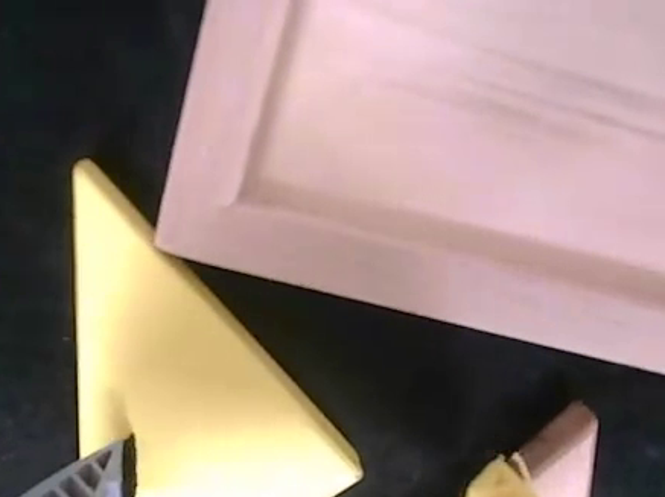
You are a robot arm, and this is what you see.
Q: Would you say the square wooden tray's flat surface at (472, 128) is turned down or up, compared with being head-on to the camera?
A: down
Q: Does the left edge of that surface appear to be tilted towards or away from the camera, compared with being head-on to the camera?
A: towards
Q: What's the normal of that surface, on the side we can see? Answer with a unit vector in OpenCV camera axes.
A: (0.20, 0.28, -0.94)
